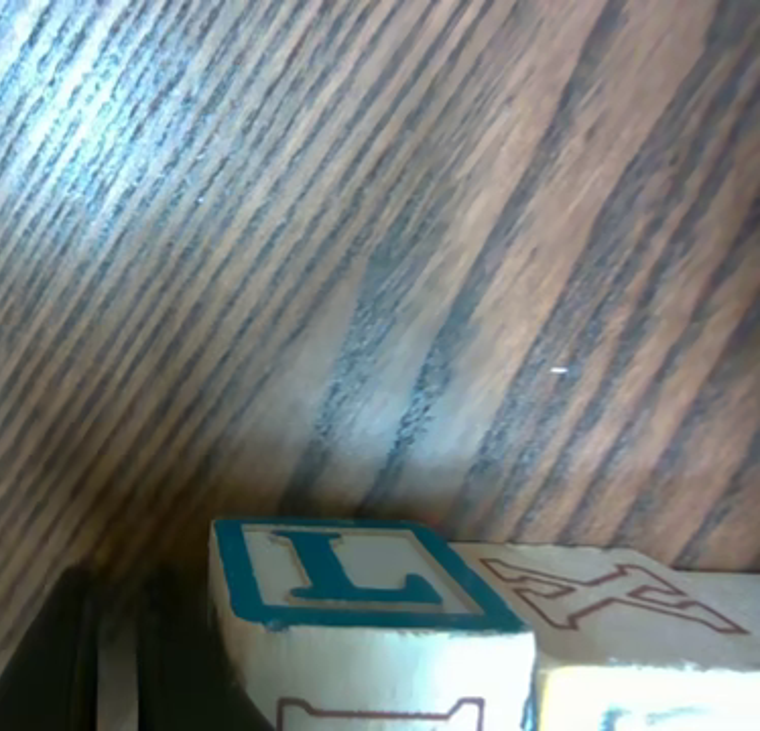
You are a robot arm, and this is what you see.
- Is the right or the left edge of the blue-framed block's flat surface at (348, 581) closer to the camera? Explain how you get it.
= Normal (right, down, forward): x=0.10, y=-0.97, z=-0.21
Result: left
